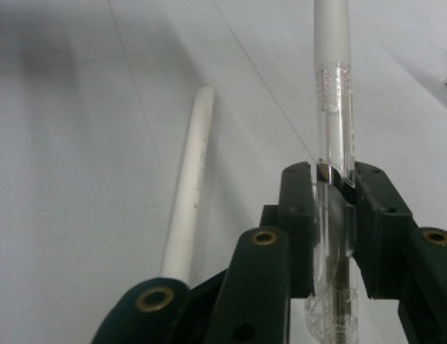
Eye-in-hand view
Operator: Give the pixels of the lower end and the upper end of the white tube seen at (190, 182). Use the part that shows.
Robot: (174, 282) and (206, 86)
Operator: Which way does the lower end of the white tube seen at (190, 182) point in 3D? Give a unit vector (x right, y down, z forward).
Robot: (-0.07, 0.81, -0.59)
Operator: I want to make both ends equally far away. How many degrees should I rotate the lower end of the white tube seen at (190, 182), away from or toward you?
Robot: turn it 37° away from me
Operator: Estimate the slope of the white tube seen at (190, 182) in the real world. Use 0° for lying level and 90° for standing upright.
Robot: 0°
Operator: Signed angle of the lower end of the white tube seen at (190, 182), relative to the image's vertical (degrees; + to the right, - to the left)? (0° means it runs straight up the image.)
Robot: -9
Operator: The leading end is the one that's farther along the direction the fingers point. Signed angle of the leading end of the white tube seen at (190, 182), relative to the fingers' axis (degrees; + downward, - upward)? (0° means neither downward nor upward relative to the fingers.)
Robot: -36
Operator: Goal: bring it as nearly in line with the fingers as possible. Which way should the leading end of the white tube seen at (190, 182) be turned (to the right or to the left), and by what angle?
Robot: turn it 5° to the right
